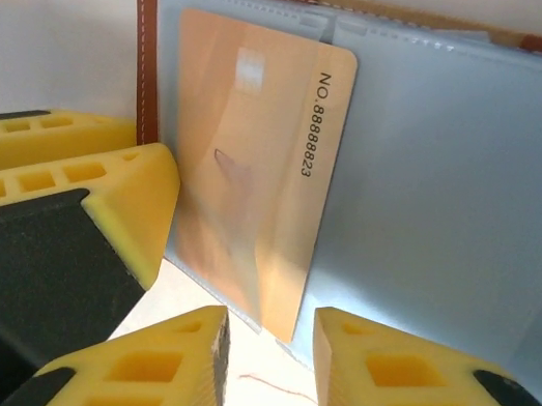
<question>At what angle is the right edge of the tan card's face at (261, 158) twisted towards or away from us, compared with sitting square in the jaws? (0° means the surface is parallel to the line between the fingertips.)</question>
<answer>38° towards us</answer>
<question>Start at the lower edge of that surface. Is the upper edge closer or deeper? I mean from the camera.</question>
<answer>Closer</answer>
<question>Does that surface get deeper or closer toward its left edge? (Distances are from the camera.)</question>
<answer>Deeper</answer>
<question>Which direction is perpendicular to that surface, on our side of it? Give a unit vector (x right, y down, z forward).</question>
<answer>(-0.61, 0.32, -0.73)</answer>
